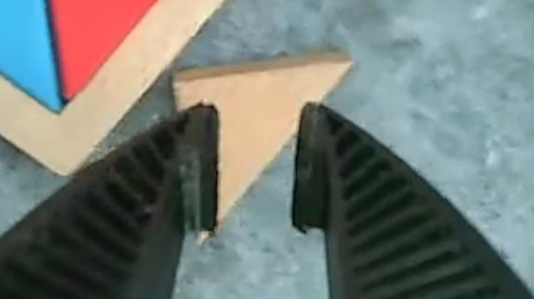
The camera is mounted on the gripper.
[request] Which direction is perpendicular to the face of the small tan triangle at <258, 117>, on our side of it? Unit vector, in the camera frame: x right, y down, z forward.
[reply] (0.05, 0.48, -0.88)
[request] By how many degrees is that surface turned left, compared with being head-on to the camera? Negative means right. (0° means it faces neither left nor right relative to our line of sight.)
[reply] -3
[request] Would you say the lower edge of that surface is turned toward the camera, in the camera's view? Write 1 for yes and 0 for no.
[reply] 0
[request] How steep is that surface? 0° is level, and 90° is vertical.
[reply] 4 degrees
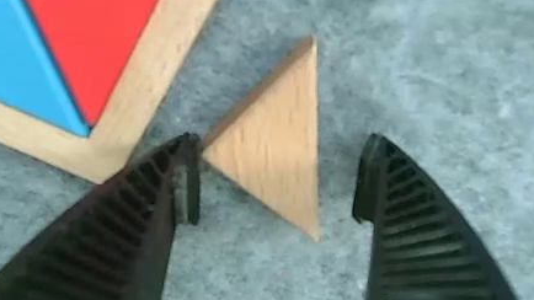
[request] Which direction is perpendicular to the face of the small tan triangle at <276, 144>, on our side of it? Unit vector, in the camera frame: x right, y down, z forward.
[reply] (-0.04, 0.52, -0.85)
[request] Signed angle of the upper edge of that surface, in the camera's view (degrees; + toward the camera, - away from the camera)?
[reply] 31
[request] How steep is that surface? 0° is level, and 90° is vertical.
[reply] 5 degrees
